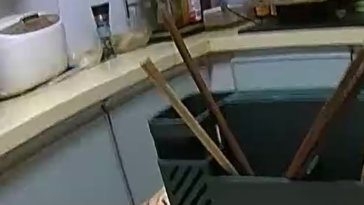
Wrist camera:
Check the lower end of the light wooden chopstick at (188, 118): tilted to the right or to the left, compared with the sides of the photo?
to the right
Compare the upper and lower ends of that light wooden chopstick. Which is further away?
the lower end
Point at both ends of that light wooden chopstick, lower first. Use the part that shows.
(234, 175) and (143, 61)
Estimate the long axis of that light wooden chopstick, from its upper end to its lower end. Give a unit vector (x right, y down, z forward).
[0.60, 0.74, 0.32]
